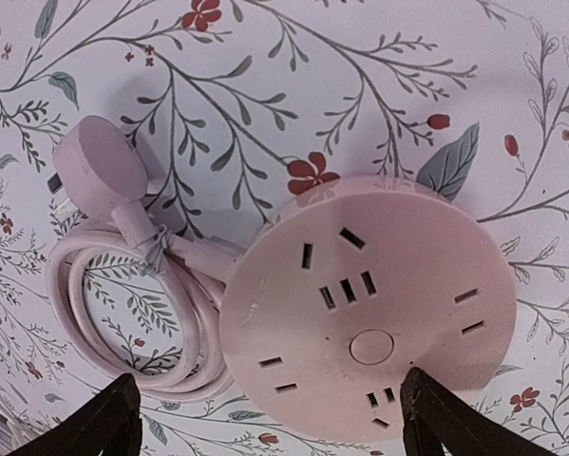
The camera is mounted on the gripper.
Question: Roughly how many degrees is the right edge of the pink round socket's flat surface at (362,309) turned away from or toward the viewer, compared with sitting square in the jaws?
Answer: 11° toward

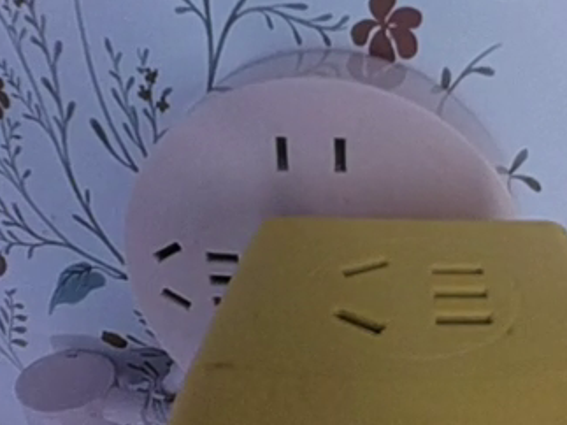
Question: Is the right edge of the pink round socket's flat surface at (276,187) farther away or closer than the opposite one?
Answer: Closer

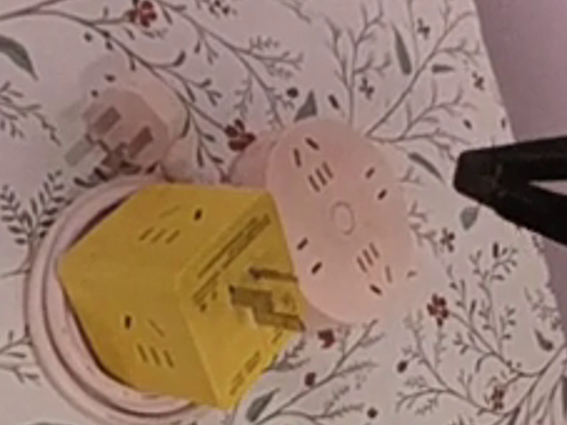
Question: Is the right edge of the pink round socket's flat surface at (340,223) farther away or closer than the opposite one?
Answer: Farther away

